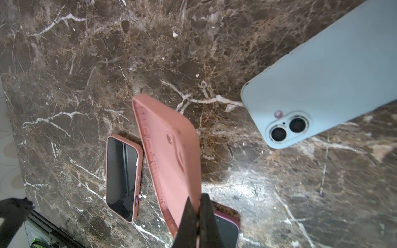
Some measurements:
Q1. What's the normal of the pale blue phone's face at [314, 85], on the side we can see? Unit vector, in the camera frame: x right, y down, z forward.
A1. [-0.37, 0.17, -0.91]

